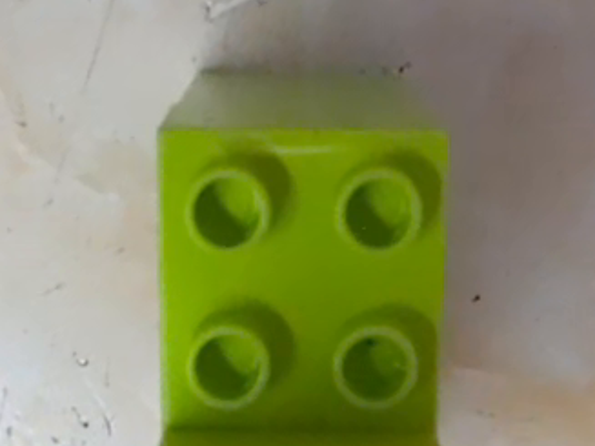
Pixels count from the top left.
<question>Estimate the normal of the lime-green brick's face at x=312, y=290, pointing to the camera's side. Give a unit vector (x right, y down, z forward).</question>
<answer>(0.01, 0.12, -0.99)</answer>
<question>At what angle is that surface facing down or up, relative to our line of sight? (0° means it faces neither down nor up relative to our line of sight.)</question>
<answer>down by 10 deg</answer>
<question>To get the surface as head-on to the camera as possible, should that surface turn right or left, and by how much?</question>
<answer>turn it left by 1 deg</answer>
